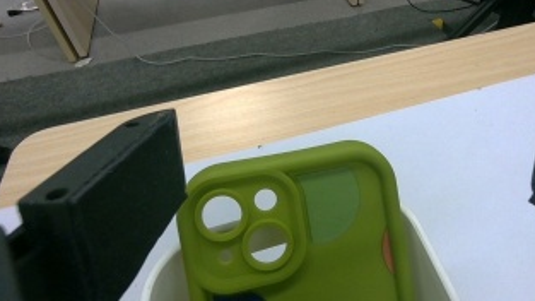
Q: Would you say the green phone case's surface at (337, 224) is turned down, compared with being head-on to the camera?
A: Yes
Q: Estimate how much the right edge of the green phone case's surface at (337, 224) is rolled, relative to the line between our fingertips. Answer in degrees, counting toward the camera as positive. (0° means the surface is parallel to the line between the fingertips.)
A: -10
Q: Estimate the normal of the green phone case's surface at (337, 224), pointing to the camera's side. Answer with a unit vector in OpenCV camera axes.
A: (0.01, 0.16, -0.99)
